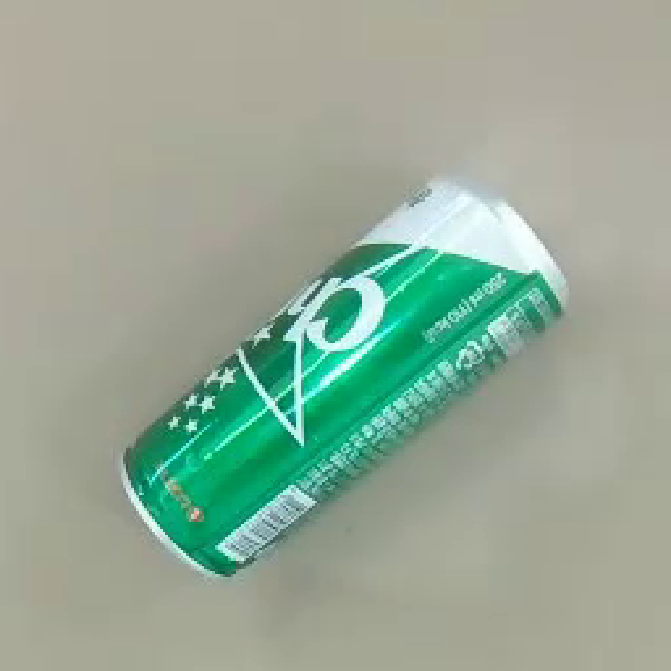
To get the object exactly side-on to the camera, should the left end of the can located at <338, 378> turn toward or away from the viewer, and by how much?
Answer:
Turn it toward the viewer by 8°
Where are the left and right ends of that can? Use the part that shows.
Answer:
<156, 537> and <522, 220>
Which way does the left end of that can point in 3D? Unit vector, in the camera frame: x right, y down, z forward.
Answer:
[-0.75, 0.66, 0.10]
